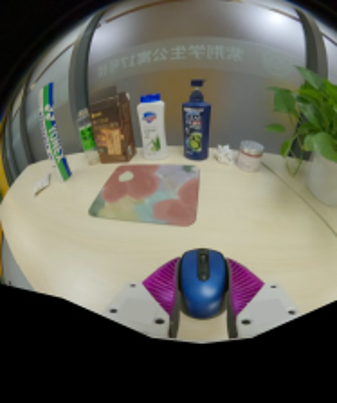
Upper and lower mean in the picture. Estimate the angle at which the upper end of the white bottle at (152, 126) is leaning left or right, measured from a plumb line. 1° left
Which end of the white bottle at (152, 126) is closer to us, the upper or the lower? upper
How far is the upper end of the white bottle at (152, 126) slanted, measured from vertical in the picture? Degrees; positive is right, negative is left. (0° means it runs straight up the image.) -6
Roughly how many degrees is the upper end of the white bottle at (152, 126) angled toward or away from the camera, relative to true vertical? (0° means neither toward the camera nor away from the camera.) 2° away
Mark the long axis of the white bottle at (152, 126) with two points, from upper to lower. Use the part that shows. (149, 94) and (157, 159)
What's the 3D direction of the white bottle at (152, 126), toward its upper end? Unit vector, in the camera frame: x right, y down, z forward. (-0.13, -0.73, -0.67)
